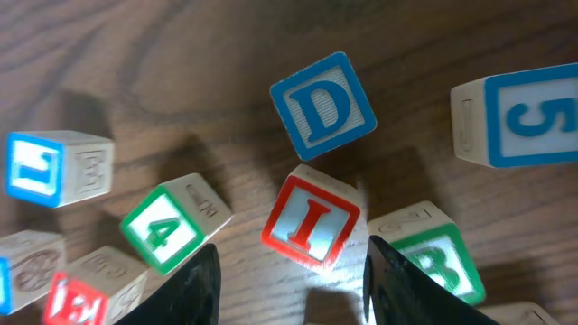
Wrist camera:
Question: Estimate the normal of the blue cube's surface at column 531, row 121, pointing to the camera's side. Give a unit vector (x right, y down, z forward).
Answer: (-0.21, 0.13, -0.97)

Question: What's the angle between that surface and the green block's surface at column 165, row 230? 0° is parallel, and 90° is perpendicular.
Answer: 3°

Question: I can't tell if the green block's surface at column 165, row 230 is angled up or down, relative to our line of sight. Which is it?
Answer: down

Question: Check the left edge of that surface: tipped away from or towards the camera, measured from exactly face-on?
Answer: away

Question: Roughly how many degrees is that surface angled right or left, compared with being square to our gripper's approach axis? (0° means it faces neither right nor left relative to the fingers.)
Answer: 12° left

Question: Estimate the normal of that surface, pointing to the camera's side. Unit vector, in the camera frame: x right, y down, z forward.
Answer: (-0.20, 0.08, -0.98)

